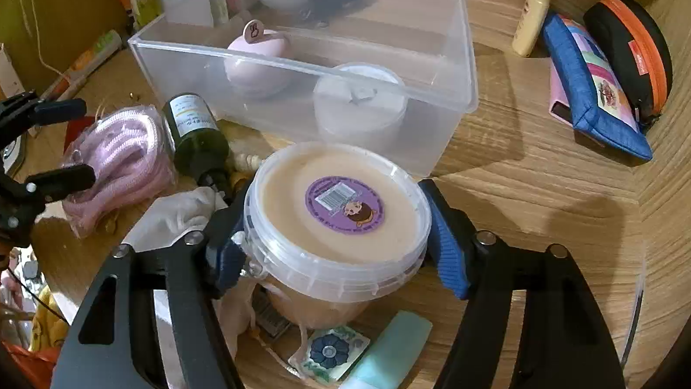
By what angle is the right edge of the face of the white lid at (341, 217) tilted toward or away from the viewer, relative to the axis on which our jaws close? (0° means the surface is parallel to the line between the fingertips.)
Away from the viewer by 14°.

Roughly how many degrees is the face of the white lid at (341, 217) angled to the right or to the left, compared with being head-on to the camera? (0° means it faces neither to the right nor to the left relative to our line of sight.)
To the right by 17°.

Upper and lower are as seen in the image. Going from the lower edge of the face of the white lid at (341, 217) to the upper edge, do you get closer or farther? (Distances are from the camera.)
Farther.

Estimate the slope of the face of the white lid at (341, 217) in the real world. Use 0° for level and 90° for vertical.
20°.

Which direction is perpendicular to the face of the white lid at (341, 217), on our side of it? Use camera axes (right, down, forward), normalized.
x=0.26, y=-0.63, z=-0.74

